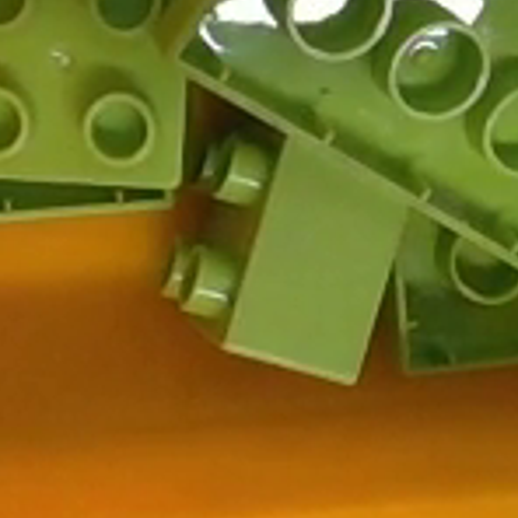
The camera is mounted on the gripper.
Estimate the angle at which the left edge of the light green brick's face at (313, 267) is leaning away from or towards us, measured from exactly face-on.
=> Towards by 14 degrees.
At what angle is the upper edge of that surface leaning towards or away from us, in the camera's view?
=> Towards by 7 degrees.
